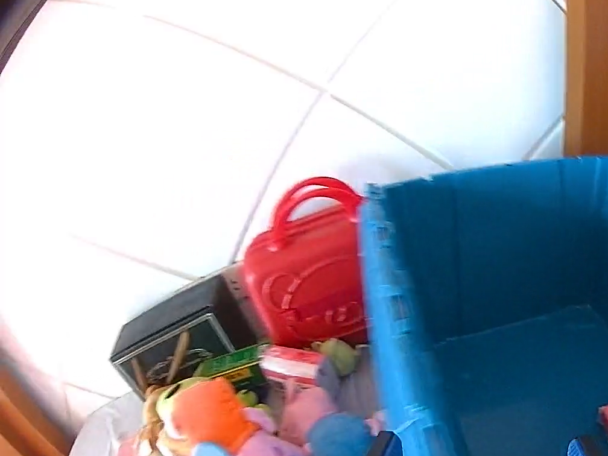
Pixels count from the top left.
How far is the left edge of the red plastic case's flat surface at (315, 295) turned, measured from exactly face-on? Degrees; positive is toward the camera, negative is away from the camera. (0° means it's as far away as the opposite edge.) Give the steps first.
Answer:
Normal (right, down, forward): [-0.01, 0.35, -0.94]
Result: 3
